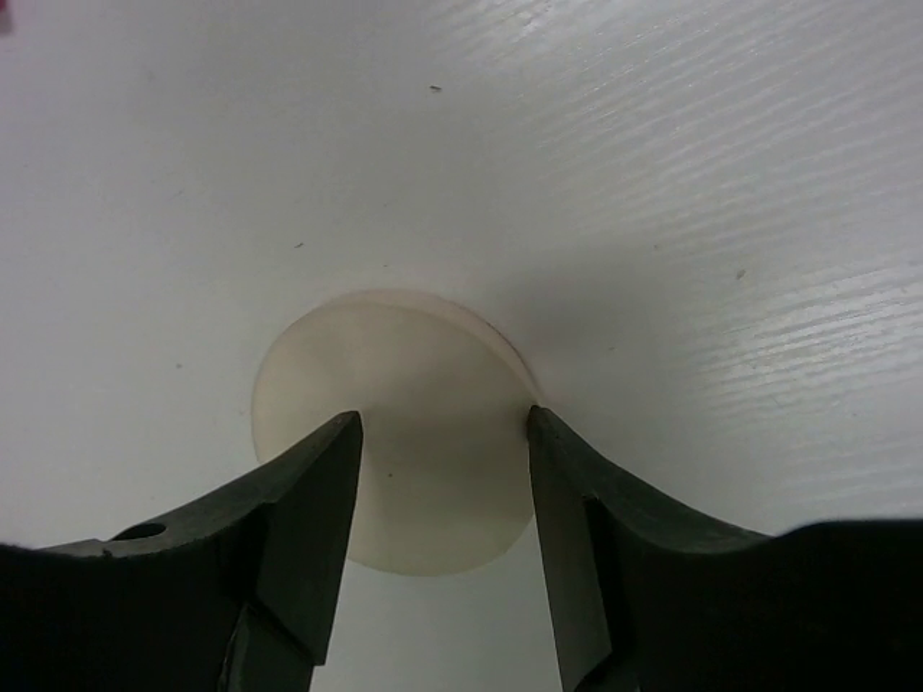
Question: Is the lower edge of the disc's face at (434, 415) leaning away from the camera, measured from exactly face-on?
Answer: Yes.

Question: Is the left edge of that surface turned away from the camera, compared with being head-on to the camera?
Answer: Yes.

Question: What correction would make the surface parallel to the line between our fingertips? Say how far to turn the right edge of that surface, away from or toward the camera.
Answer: Turn it 14 degrees away from the camera.

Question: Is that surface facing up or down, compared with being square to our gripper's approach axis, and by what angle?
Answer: 34 degrees up.

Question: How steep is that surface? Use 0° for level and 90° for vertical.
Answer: 4 degrees.

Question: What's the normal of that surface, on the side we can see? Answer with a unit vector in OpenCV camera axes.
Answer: x=-0.25, y=0.27, z=-0.93

